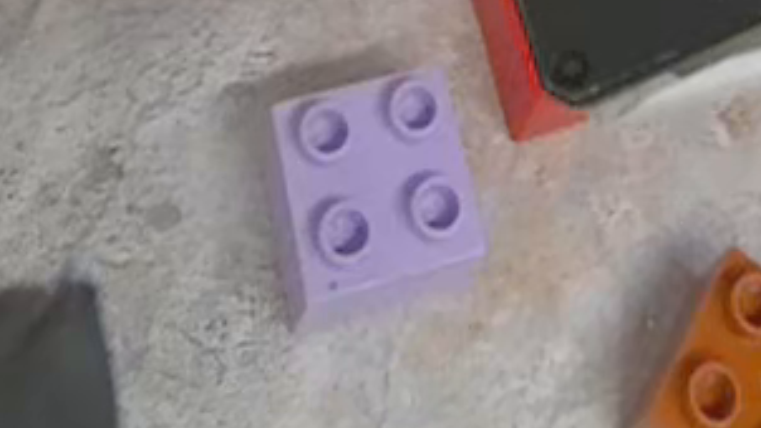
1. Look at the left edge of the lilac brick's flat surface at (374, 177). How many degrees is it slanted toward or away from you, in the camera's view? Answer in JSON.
{"direction": "toward", "degrees": 7}
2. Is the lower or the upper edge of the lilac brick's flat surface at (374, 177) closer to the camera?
Lower.
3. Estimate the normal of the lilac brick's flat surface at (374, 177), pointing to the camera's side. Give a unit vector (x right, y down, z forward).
x=0.12, y=-0.27, z=-0.96
